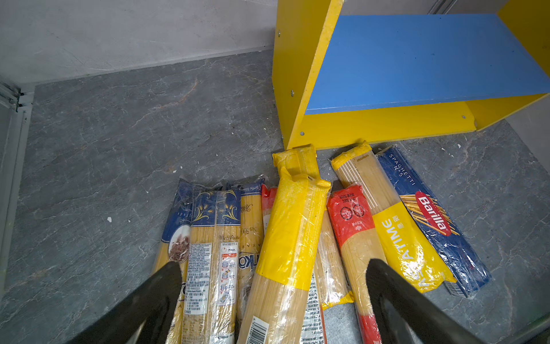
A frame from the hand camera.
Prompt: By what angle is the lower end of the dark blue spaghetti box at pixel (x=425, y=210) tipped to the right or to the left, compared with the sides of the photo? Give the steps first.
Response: Ends: lower (x=485, y=295); upper (x=383, y=150)
Result: right by 35°

